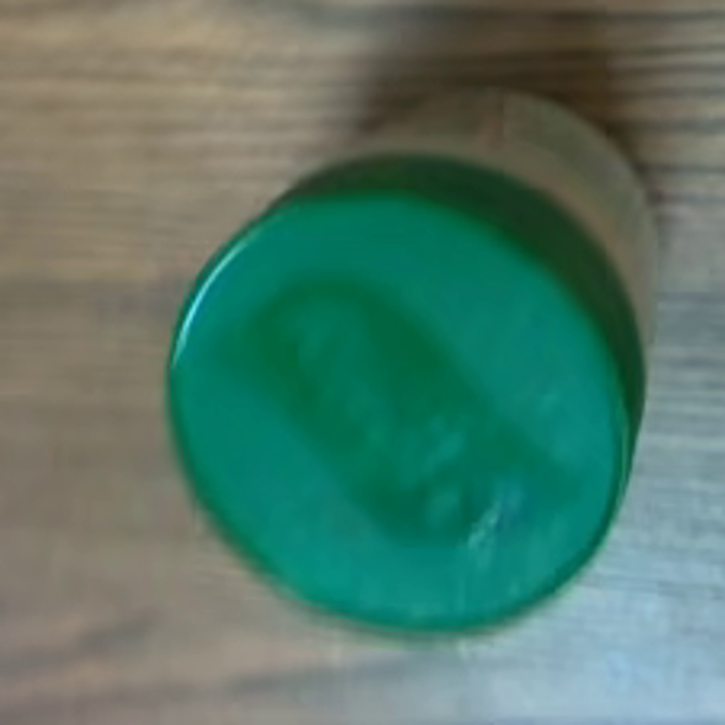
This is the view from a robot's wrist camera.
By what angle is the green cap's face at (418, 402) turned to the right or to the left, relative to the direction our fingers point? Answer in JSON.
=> {"direction": "left", "degrees": 13}
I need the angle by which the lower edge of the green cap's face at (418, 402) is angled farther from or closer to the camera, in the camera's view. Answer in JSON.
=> {"direction": "farther", "degrees": 25}
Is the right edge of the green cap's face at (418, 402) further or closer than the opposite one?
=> Closer
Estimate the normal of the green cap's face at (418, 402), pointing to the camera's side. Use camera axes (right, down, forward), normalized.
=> (-0.26, 0.38, -0.89)
